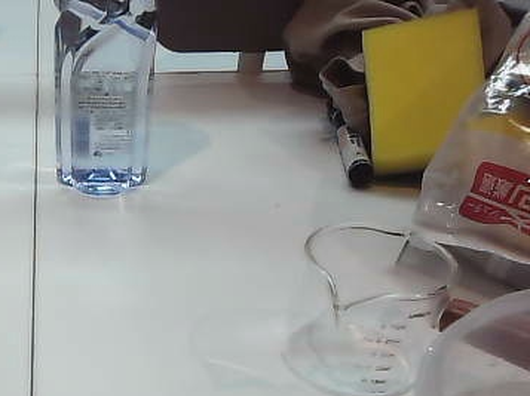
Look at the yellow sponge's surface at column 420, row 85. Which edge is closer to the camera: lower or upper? lower
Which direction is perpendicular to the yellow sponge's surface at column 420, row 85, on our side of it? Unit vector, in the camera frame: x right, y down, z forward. (-0.20, -0.37, -0.90)
